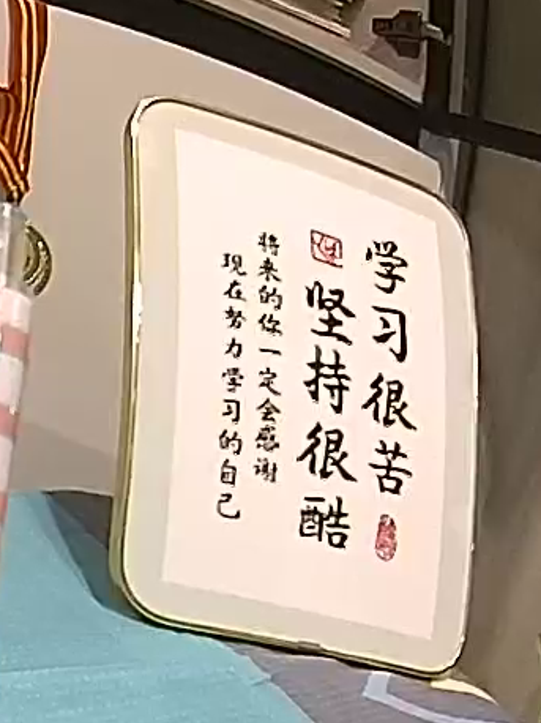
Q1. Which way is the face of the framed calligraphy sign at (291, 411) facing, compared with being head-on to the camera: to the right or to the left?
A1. right

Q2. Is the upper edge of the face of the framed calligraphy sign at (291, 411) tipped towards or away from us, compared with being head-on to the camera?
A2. away

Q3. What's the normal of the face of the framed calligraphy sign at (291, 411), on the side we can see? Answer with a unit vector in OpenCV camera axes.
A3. x=0.48, y=-0.22, z=-0.85

